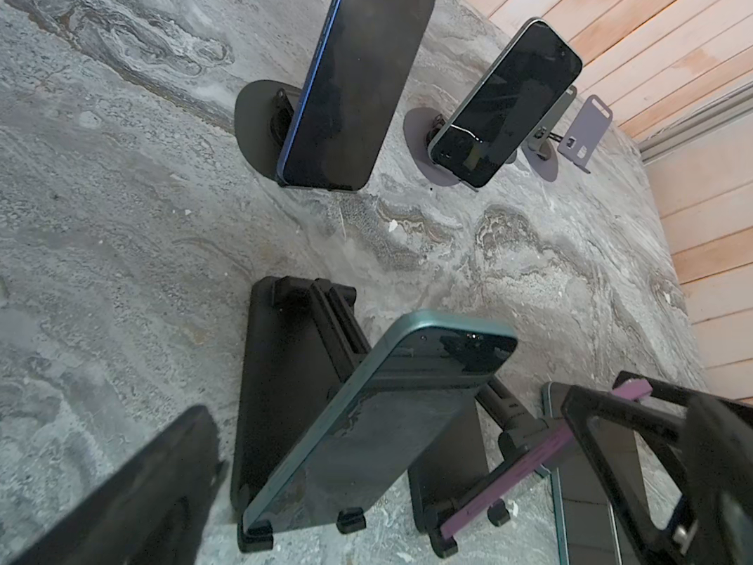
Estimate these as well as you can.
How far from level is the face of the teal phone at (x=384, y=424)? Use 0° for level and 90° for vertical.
65 degrees
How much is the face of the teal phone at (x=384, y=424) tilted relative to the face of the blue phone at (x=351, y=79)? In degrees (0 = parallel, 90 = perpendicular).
18 degrees
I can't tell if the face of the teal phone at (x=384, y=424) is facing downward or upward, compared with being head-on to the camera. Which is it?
Downward
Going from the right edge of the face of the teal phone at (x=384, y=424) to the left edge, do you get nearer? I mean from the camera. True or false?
True
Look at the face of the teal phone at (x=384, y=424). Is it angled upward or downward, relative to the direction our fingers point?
Downward
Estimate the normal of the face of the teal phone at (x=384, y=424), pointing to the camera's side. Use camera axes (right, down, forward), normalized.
(0.24, 0.75, -0.61)
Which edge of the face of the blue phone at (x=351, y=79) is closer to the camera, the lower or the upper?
The upper edge
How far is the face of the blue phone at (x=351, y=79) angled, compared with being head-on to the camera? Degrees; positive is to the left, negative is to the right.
-28
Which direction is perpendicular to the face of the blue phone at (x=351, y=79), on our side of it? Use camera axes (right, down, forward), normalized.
(0.50, 0.58, -0.64)
